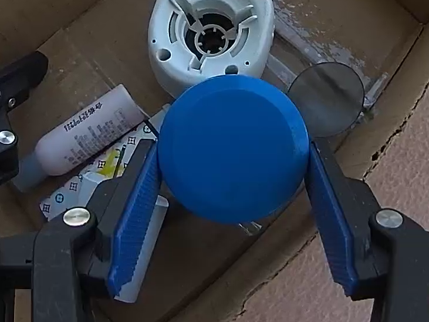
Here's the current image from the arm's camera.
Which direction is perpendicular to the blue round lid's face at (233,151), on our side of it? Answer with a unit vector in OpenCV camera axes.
(-0.05, 0.11, -0.99)
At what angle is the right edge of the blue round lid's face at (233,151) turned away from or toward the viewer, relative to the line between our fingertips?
0 degrees
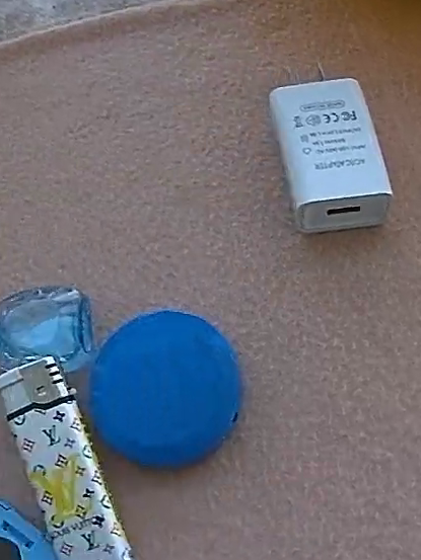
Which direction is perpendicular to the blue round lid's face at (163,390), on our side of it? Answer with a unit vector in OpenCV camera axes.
(-0.10, -0.37, -0.92)
